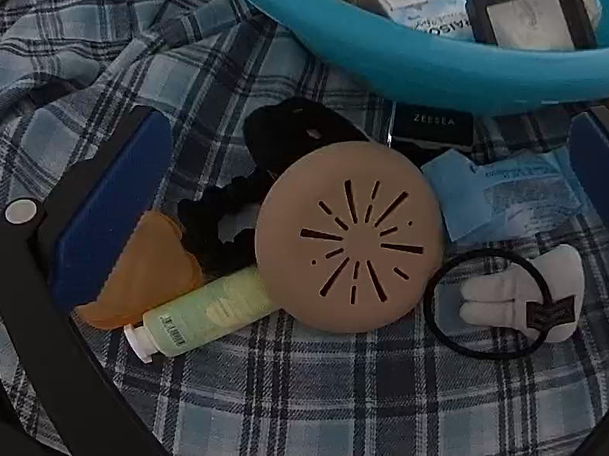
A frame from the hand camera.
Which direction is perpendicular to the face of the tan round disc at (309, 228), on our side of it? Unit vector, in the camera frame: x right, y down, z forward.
[0.33, 0.16, -0.93]

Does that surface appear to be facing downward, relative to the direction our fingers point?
no

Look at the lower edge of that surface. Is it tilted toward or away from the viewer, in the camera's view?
away

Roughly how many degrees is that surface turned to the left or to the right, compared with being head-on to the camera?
right by 20 degrees

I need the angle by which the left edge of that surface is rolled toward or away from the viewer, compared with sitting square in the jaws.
toward by 26 degrees

